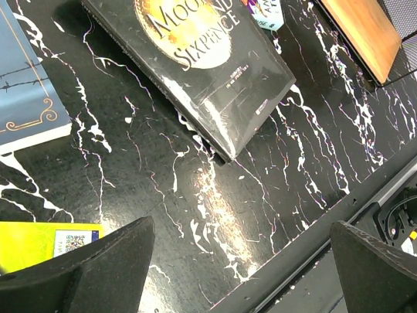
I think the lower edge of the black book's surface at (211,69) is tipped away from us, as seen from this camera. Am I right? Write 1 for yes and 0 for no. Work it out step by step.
Normal (right, down, forward): x=0.48, y=-0.16, z=-0.87
Result: 0
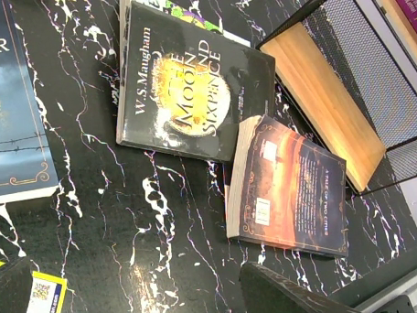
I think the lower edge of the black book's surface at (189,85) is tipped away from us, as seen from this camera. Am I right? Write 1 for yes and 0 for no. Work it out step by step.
Normal (right, down, forward): x=0.62, y=-0.15, z=-0.77
Result: 0
